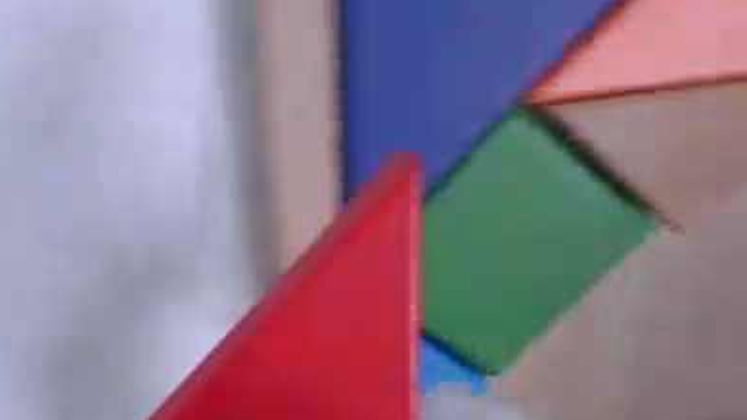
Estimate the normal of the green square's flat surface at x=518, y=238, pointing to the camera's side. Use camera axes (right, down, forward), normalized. (0.24, 0.38, -0.89)
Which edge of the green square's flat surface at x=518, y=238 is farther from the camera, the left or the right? The right edge
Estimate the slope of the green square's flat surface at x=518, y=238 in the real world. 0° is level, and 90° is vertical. 1 degree
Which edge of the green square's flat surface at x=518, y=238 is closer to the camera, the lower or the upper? The upper edge
